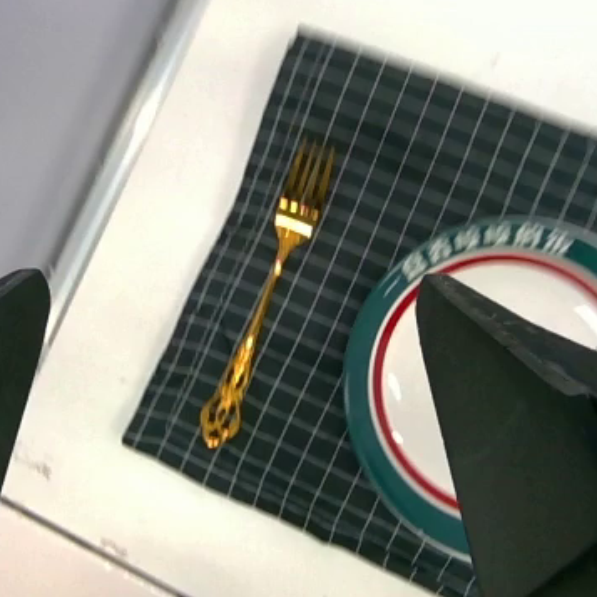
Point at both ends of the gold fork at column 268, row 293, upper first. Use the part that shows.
column 324, row 145 and column 209, row 447
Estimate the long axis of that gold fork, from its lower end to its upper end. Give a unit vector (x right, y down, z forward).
x=0.36, y=-0.93, z=-0.06
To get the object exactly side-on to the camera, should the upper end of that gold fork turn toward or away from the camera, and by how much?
turn it 4° away from the camera
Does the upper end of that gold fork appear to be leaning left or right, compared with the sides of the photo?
right
